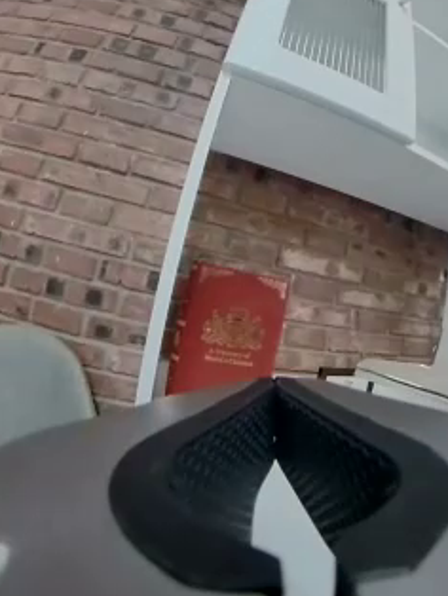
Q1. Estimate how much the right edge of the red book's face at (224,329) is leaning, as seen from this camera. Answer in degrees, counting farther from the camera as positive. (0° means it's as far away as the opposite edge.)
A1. 8

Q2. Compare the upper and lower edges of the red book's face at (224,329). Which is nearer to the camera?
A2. Upper.

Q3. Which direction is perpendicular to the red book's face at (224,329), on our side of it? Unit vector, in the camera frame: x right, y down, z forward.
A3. x=0.14, y=0.08, z=-0.99

